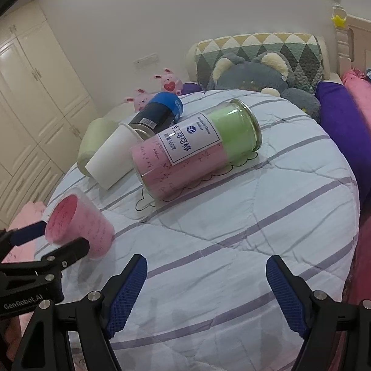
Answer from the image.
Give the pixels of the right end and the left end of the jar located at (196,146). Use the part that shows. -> (254,116) and (140,180)
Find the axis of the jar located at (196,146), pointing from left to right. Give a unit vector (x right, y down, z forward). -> x=0.85, y=-0.52, z=-0.02
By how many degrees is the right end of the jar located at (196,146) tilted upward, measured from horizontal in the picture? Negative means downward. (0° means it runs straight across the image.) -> 29
